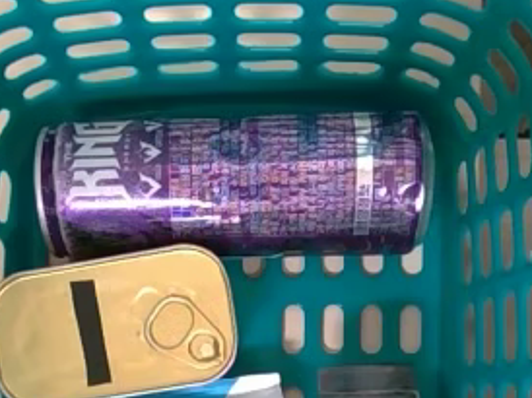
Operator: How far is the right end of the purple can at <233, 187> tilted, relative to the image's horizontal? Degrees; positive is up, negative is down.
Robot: -1
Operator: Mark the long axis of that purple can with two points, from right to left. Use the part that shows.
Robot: <431, 190> and <37, 185>
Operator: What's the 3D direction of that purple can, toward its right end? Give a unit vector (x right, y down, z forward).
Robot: x=1.00, y=0.02, z=0.02
